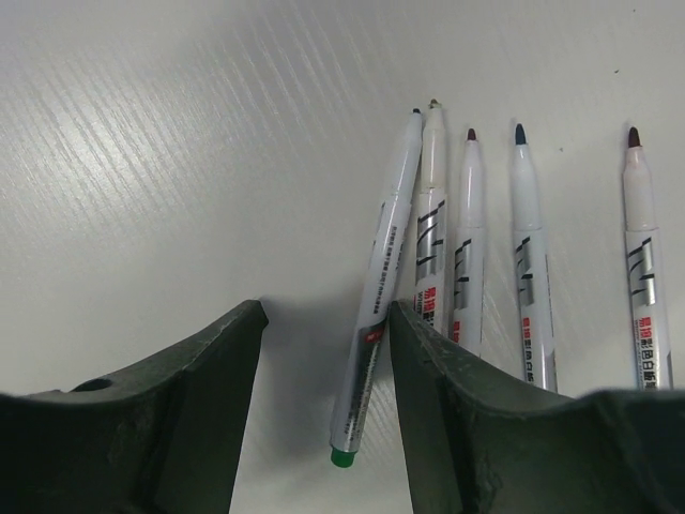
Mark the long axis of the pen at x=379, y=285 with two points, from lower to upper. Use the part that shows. x=339, y=466 and x=417, y=109
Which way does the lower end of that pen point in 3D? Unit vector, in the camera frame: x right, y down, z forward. [-0.21, 0.98, 0.07]
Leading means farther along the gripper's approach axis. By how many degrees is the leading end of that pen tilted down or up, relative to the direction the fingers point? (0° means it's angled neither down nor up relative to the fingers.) 44° up
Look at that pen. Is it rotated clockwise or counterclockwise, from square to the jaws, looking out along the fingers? Clockwise
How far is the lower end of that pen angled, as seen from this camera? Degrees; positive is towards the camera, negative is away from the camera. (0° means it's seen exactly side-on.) -8
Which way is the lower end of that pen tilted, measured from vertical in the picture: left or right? Left
